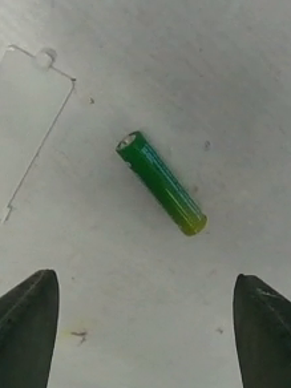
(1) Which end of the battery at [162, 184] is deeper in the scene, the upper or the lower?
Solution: Lower.
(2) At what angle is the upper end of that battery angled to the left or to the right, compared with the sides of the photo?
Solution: 39 degrees left.
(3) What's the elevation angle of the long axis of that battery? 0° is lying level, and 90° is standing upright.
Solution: 3 degrees.
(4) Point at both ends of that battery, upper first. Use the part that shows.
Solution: [124, 137] and [200, 231]
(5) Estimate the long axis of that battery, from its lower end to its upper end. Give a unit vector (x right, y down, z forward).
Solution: x=-0.60, y=-0.72, z=-0.36
